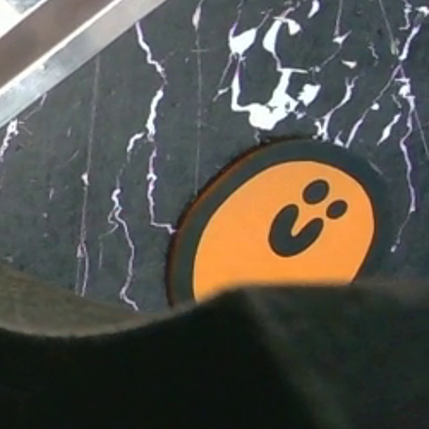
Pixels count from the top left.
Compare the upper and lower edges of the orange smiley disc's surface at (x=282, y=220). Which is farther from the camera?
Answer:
lower
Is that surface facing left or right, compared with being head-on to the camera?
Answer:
right
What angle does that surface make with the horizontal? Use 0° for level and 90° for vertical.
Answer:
1°
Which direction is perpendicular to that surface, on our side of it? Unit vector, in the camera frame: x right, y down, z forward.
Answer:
x=0.57, y=0.45, z=-0.68
